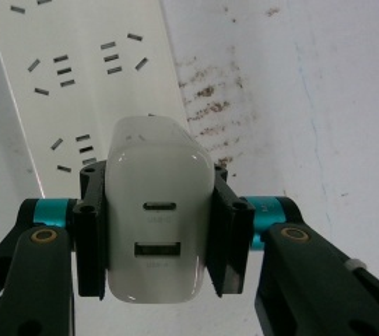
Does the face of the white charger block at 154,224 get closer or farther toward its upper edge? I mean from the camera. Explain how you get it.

Normal (right, down, forward): [0.24, 0.28, -0.93]
Result: Closer

